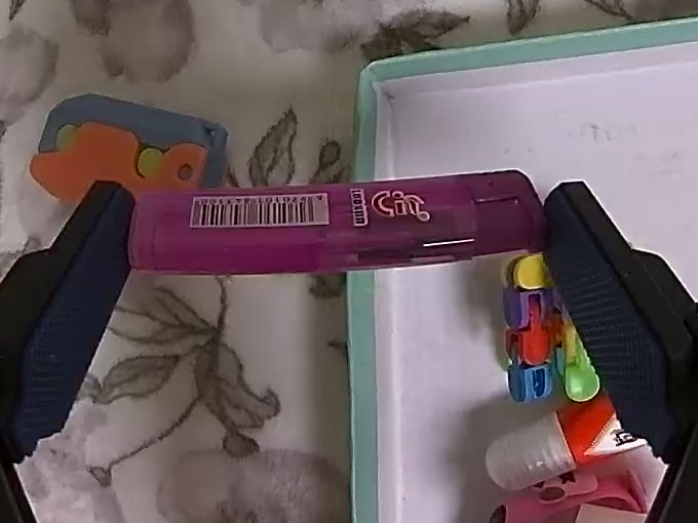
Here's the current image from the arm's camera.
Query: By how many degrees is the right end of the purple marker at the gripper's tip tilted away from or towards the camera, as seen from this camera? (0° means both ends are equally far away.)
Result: 5° away
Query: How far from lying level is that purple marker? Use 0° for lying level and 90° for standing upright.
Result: 18°
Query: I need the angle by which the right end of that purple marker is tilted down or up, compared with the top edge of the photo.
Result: 5° up
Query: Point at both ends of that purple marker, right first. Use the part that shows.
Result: (544, 204) and (129, 241)
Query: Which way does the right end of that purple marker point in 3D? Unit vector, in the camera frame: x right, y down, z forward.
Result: x=0.99, y=-0.10, z=0.09
